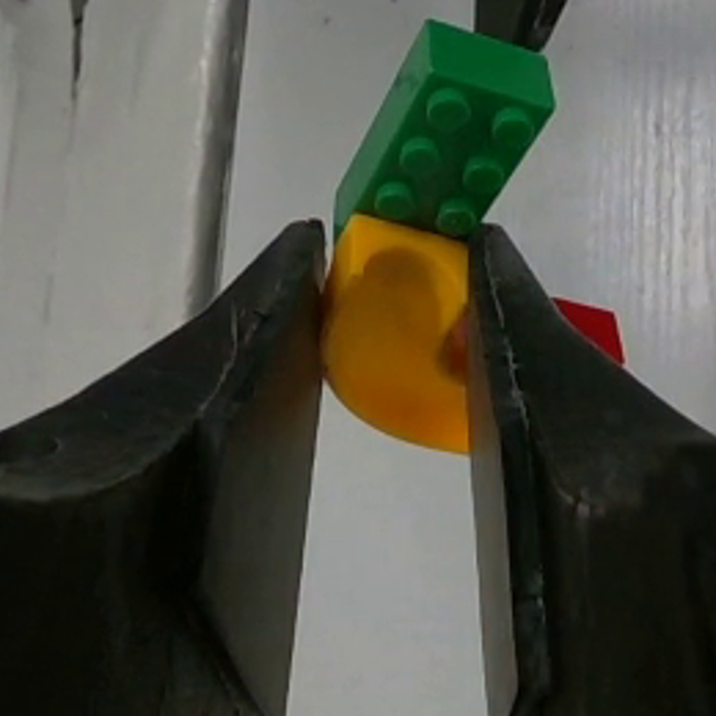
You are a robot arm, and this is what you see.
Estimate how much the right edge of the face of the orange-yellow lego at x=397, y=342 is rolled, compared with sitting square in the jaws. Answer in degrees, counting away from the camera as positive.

2

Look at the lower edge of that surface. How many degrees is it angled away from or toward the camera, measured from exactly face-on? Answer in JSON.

{"direction": "away", "degrees": 31}

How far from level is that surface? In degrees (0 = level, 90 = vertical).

46°

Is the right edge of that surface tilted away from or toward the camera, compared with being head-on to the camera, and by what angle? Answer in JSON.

{"direction": "none", "degrees": 0}

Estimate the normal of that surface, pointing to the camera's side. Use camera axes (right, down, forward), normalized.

x=-0.04, y=0.52, z=-0.85

